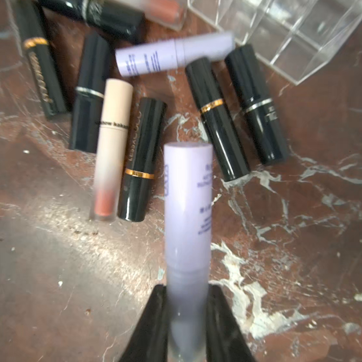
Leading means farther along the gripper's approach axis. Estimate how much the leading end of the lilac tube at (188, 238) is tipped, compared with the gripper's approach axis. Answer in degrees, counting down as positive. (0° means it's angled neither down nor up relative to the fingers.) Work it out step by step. Ends: upper (190, 142); lower (185, 361)
Axis, lower to upper (right, down, forward): [0.01, -0.97, -0.23]
Fingers: [0.03, -0.49, 0.87]
Result: -74
